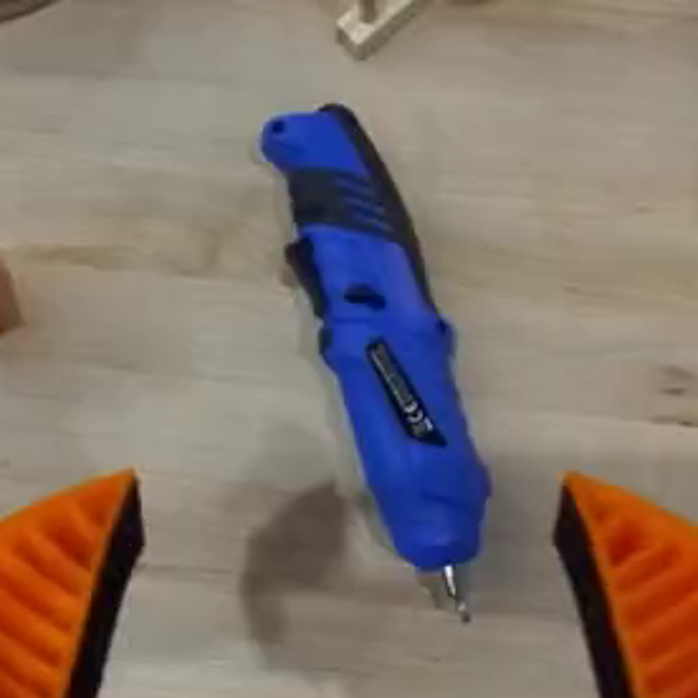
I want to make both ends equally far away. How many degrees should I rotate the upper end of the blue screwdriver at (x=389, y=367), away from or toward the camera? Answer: turn it toward the camera by 13 deg
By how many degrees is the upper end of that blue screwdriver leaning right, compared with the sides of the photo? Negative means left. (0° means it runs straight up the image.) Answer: -16
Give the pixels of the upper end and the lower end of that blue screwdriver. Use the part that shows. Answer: (x=313, y=105) and (x=462, y=622)
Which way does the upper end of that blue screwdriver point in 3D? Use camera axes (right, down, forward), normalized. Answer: x=-0.27, y=-0.94, z=0.23
